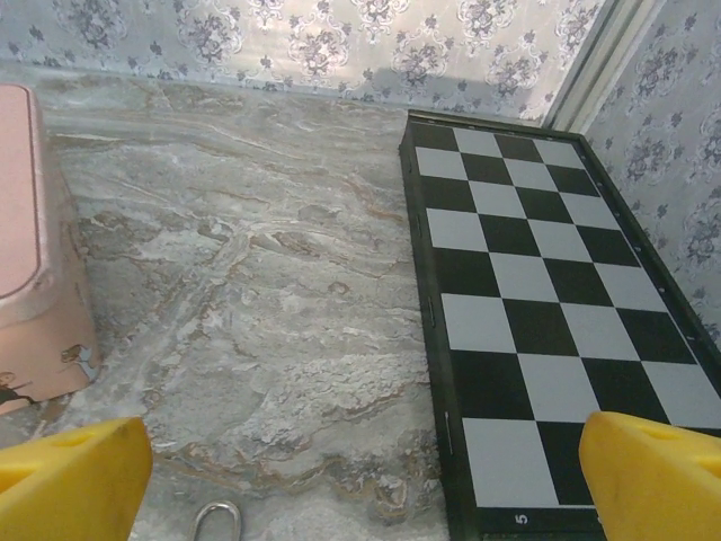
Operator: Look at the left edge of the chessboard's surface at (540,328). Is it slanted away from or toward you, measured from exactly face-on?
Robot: Toward.
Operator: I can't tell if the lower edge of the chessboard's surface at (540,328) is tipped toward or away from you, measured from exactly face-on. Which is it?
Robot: Toward.
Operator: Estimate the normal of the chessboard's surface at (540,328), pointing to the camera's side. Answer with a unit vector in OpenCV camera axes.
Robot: (0.15, -0.65, -0.74)
